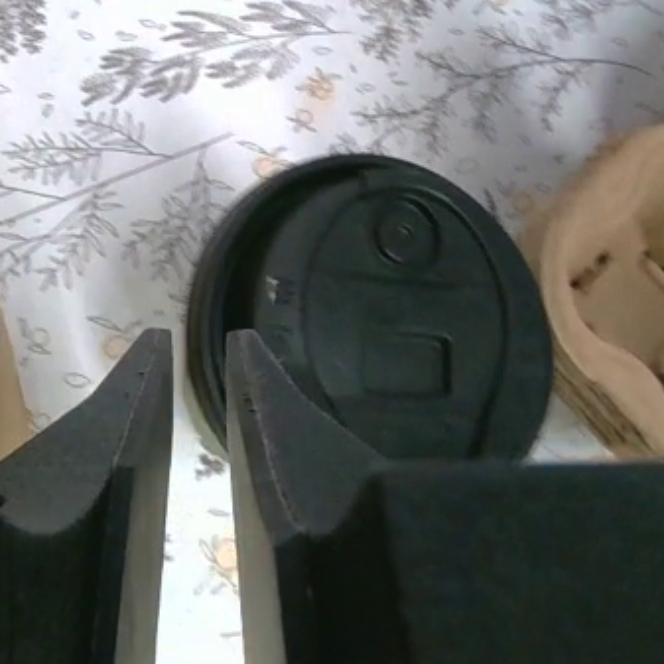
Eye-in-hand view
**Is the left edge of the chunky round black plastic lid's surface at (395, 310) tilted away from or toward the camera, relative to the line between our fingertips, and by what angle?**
13 deg toward

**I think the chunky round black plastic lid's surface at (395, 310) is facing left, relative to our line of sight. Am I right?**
nope

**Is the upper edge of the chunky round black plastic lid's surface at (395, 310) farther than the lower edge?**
yep

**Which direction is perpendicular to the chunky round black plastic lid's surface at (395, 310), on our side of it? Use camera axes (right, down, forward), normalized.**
[0.36, -0.16, -0.92]

